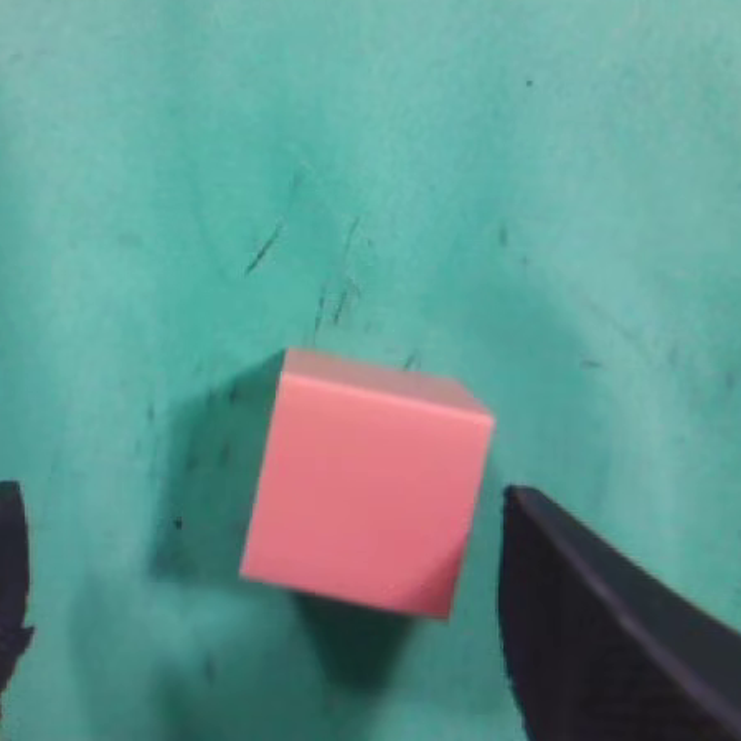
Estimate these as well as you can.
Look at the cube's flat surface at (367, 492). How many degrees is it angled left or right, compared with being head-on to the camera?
right by 3 degrees
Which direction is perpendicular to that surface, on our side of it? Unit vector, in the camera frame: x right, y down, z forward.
(0.05, 0.04, -1.00)
